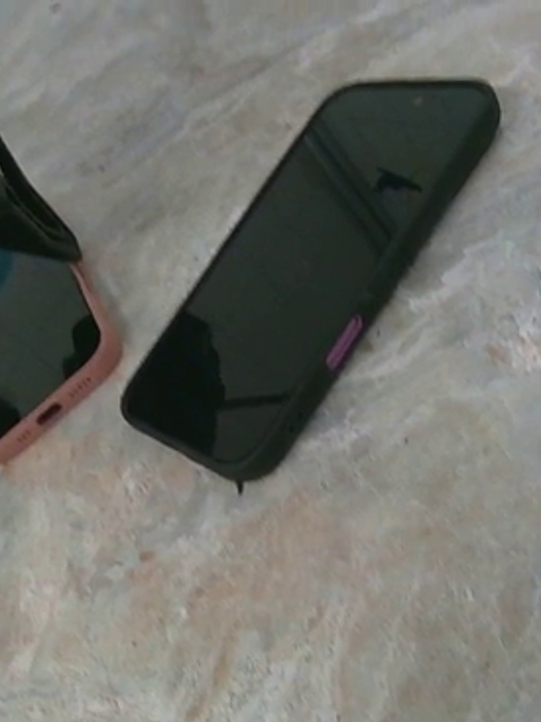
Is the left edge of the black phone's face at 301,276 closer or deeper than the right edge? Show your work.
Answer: Normal (right, down, forward): [-0.50, -0.53, -0.68]
Result: deeper
